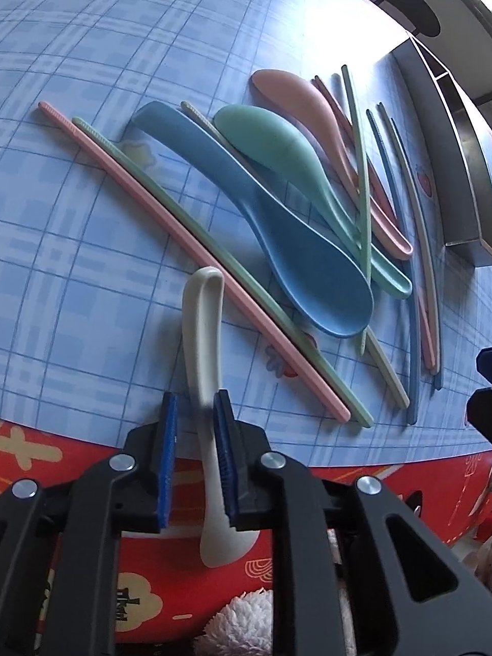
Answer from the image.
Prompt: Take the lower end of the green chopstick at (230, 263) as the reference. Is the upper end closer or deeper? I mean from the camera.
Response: closer

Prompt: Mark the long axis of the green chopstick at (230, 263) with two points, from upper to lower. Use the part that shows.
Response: (73, 117) and (370, 427)

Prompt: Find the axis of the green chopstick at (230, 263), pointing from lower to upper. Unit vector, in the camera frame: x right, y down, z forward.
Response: [-0.66, -0.68, -0.32]

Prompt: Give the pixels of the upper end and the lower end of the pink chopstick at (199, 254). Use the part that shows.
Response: (39, 102) and (347, 421)

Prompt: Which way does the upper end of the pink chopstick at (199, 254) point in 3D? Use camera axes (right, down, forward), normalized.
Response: [-0.65, -0.69, -0.32]

